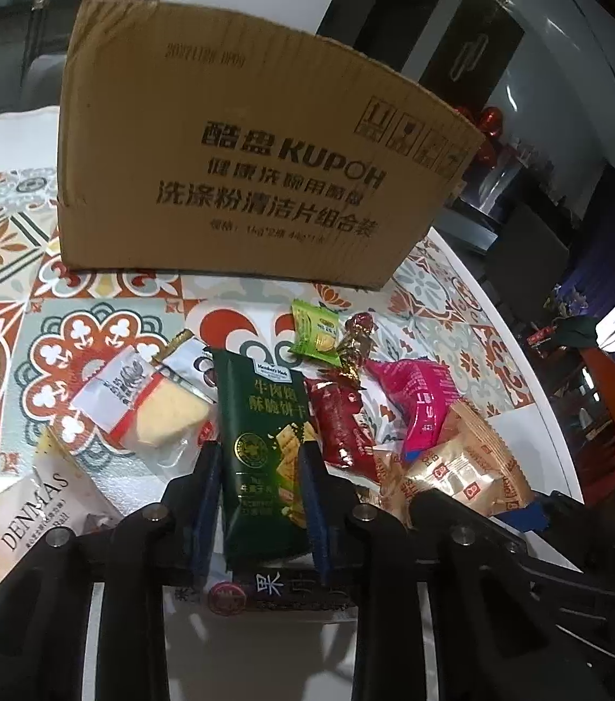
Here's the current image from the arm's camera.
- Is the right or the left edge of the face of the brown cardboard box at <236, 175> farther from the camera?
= right
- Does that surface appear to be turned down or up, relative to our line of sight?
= down
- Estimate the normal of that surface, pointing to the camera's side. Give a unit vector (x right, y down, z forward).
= [0.29, 0.82, -0.49]
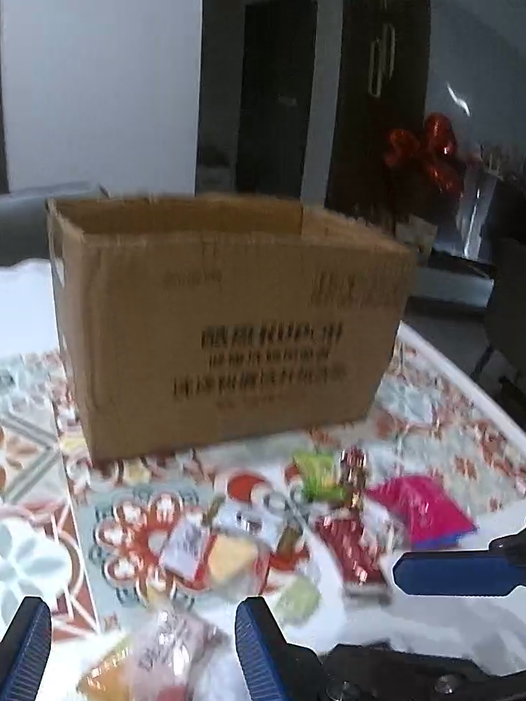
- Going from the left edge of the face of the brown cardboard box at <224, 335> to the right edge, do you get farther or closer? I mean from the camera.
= farther
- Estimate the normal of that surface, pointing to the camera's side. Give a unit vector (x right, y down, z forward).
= [0.46, 0.50, -0.74]
